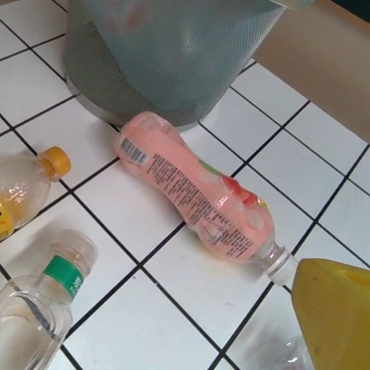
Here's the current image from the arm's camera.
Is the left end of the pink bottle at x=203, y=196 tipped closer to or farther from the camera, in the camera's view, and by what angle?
farther from the camera by 2 deg
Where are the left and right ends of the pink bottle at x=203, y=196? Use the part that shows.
x=128, y=122 and x=290, y=282
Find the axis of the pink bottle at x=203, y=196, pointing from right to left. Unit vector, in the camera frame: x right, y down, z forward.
x=-0.70, y=-0.71, z=0.08
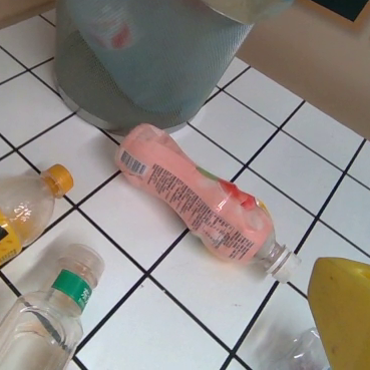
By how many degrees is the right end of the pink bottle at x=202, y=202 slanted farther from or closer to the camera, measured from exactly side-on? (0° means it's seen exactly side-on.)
closer to the camera by 5 deg
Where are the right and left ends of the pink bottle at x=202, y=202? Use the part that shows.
x=293, y=272 and x=122, y=140
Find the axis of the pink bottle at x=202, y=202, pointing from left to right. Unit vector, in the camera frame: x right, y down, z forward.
x=0.78, y=0.61, z=-0.14
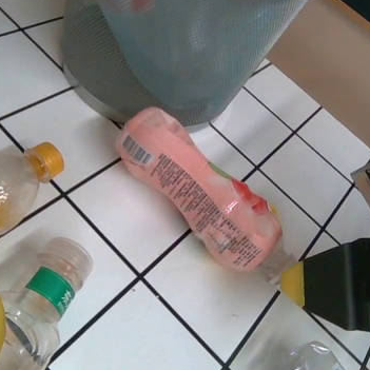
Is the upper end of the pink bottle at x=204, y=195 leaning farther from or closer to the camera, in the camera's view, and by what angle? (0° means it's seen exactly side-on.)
farther from the camera by 6 deg
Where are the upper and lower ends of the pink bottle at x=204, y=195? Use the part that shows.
x=131, y=118 and x=281, y=276
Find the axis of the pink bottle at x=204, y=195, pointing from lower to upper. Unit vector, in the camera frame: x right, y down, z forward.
x=-0.68, y=-0.72, z=0.14
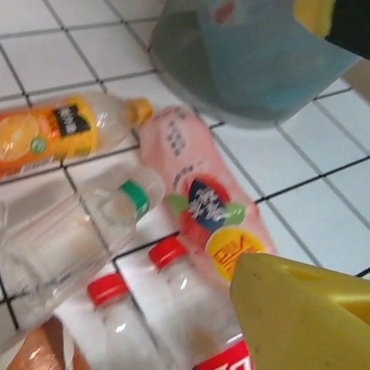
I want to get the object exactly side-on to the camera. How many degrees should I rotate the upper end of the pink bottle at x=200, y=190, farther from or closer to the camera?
turn it closer to the camera by 21 deg
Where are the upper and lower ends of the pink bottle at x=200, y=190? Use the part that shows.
x=160, y=111 and x=245, y=280
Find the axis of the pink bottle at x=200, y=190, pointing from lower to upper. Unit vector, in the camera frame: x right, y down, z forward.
x=-0.38, y=-0.85, z=0.36
